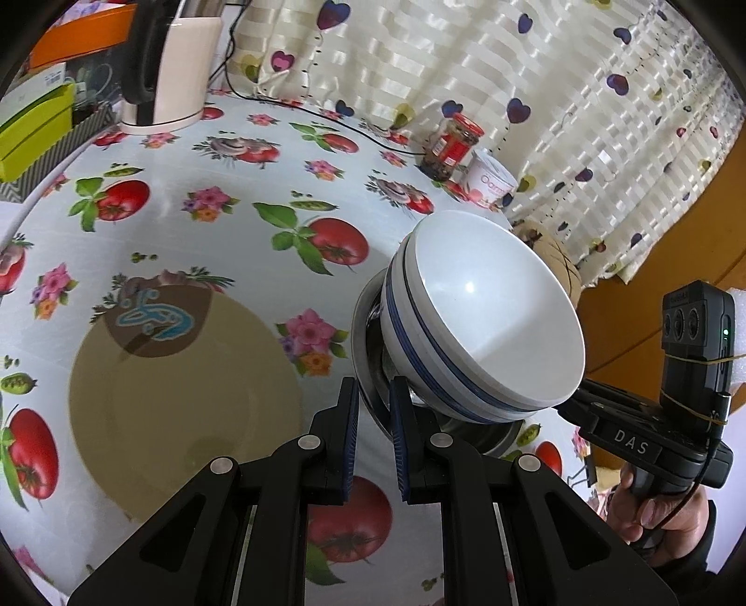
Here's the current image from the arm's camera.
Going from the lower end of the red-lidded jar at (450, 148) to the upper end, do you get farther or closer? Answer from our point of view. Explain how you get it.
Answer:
Ends: upper (470, 120); lower (429, 176)
Axis, lower to upper (right, down, forward): (0.43, -0.53, -0.73)
Result: closer
